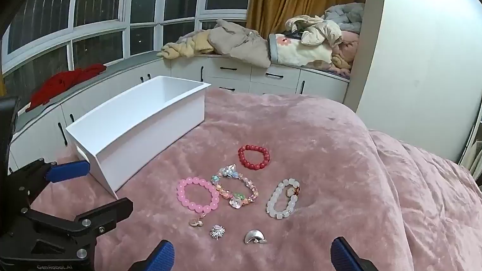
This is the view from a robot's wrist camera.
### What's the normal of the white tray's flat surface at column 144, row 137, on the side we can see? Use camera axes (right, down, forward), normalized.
x=0.87, y=0.38, z=-0.32

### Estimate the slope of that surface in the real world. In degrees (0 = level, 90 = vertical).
84 degrees

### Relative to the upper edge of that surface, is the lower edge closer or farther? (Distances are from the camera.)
Farther

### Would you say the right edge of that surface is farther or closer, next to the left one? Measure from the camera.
Farther

